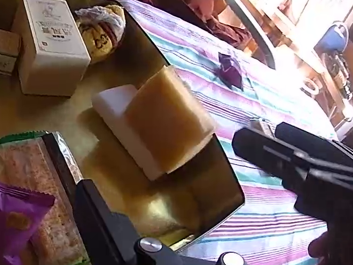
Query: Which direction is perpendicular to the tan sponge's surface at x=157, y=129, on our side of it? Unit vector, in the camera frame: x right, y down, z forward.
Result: x=-0.40, y=0.20, z=-0.90
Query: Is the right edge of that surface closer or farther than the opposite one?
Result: closer
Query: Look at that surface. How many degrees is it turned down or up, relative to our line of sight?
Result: 12 degrees down
